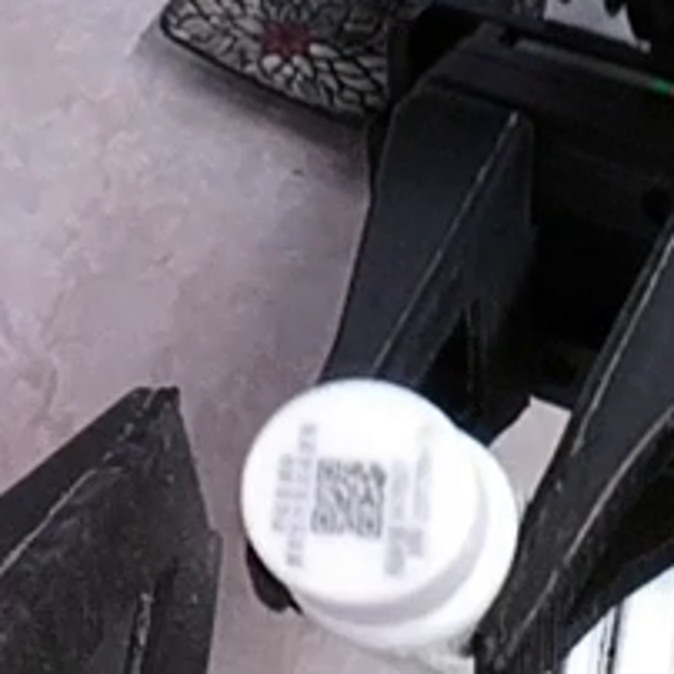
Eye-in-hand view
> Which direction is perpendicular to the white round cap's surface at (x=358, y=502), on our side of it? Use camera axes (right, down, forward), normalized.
[-0.19, -0.30, -0.93]
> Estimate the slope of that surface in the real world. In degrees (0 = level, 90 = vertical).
20 deg
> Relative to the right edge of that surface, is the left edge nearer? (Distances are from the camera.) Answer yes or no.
no
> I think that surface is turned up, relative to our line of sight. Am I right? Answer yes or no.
yes
